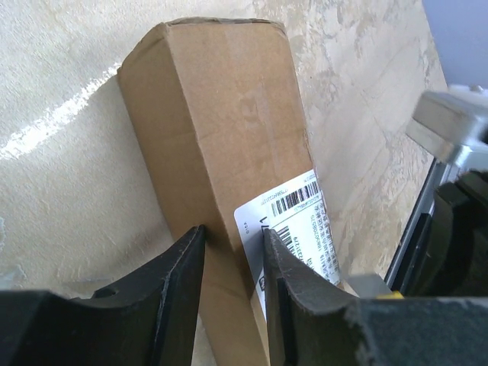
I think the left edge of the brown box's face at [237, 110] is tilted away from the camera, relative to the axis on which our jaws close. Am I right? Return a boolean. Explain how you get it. Normal (right, down, forward): [0.64, 0.03, -0.77]
Line between the fingertips: [1.00, 0.00, 0.00]
Result: False
